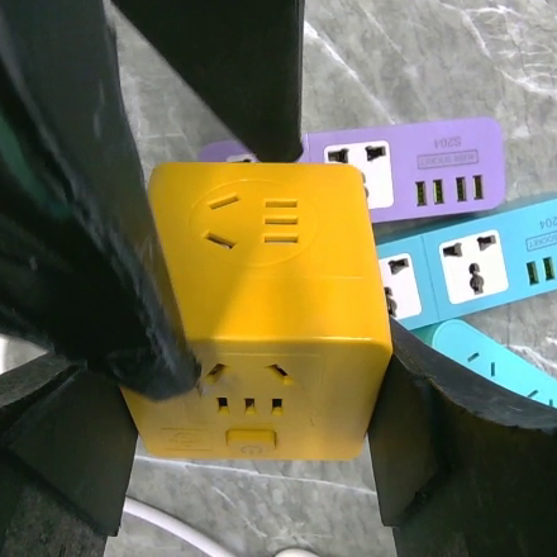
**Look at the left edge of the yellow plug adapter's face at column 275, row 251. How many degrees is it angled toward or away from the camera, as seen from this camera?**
0 degrees

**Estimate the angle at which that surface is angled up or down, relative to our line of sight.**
43 degrees up

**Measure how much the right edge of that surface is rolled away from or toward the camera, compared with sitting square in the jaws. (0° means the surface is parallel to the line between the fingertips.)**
0 degrees

